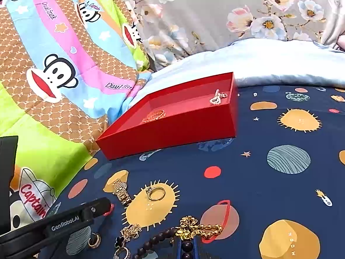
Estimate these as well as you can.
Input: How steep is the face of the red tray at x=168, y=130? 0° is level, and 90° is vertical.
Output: 89 degrees.
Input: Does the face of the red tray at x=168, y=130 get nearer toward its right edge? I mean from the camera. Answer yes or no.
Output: Yes.
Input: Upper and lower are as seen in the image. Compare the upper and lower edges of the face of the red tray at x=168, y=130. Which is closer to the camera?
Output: The upper edge.
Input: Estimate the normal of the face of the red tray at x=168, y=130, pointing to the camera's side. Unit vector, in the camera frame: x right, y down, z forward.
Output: (-0.28, 0.50, -0.82)
